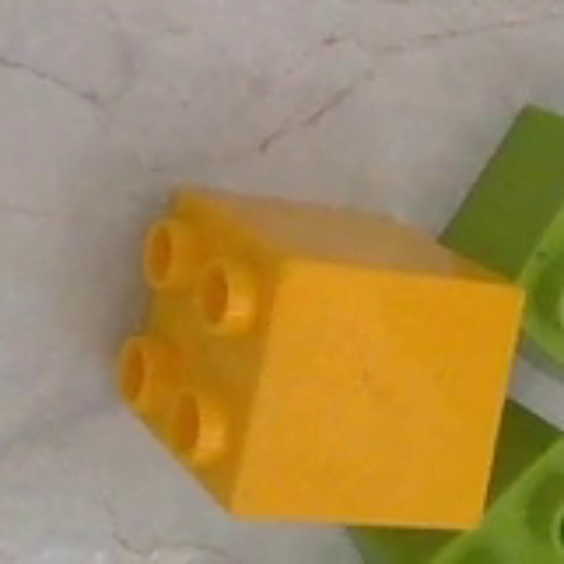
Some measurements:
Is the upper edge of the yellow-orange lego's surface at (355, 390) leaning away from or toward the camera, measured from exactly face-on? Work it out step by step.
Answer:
Normal (right, down, forward): [0.47, 0.31, -0.82]
Result: toward
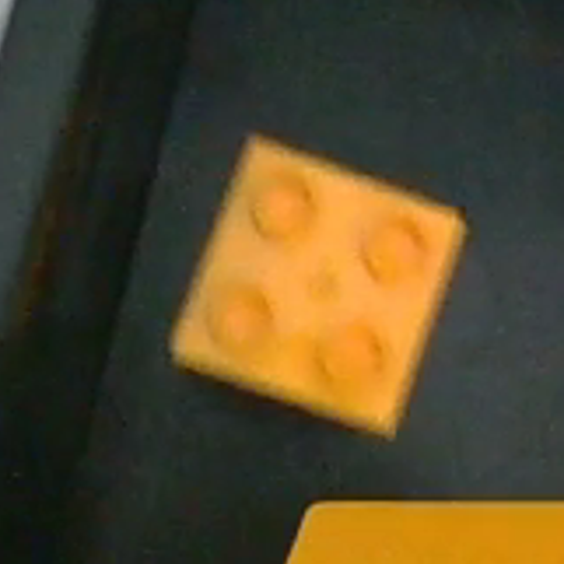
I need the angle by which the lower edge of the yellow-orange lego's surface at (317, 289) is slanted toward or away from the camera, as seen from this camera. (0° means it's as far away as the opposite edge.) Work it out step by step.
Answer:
Normal (right, down, forward): [0.00, -0.09, -1.00]
Result: toward by 5°
